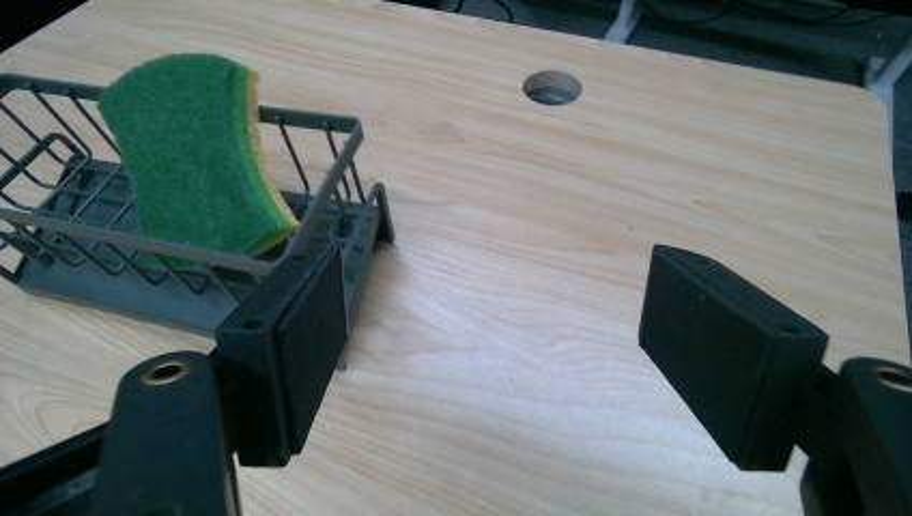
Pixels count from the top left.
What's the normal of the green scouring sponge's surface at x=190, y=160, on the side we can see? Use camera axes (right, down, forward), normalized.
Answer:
x=-0.20, y=0.09, z=-0.98
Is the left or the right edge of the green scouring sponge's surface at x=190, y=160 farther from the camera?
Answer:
the left edge
